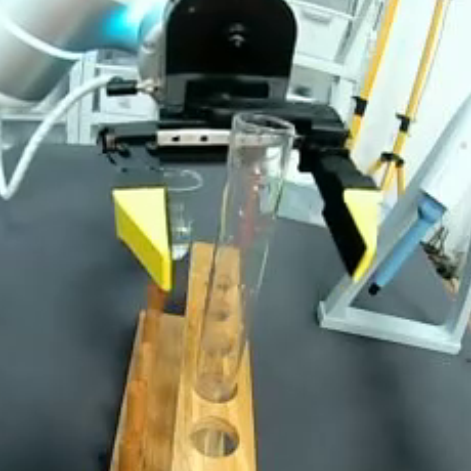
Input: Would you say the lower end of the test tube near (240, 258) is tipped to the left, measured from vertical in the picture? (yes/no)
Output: Yes
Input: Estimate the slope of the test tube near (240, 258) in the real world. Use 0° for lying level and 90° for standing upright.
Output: 88°
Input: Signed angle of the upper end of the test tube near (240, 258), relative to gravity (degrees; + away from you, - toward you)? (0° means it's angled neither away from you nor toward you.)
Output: -1
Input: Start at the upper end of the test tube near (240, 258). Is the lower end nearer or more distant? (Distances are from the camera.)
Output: More distant
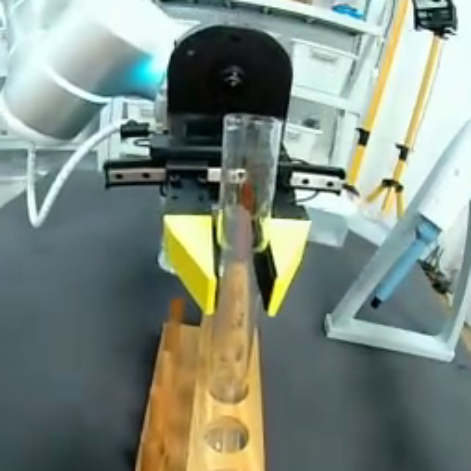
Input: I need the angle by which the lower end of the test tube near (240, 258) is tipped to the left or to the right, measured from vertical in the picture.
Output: Left by 4°
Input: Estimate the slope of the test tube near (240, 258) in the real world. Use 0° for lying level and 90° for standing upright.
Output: 82°
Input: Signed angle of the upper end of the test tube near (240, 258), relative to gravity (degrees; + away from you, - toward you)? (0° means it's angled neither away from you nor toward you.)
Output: 4
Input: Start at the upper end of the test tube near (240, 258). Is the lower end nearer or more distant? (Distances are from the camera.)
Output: More distant
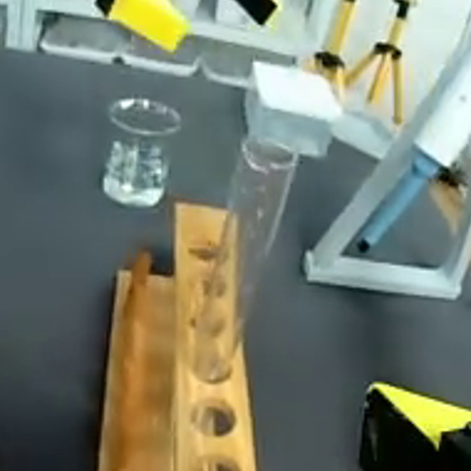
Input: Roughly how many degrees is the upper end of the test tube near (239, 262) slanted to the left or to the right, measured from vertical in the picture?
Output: Right by 15°
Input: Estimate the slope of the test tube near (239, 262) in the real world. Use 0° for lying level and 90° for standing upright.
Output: 87°
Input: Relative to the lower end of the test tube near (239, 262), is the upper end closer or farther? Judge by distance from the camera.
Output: Closer
